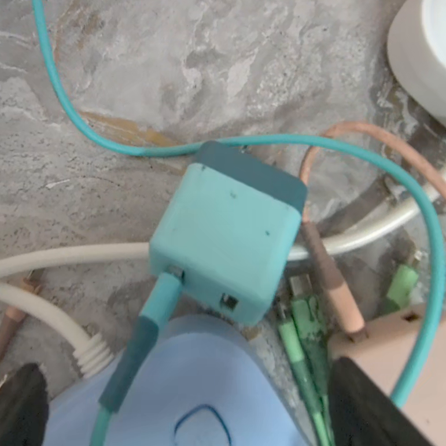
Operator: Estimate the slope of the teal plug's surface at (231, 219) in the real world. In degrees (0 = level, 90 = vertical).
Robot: 19°.
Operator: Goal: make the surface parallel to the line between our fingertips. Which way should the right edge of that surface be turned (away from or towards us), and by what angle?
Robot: Turn it 2° away from us.
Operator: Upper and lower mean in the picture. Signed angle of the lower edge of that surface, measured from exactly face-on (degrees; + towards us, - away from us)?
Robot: 18
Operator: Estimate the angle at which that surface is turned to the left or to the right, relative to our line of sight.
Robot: 5° to the right.
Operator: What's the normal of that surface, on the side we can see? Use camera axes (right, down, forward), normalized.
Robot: (0.06, -0.31, -0.95)
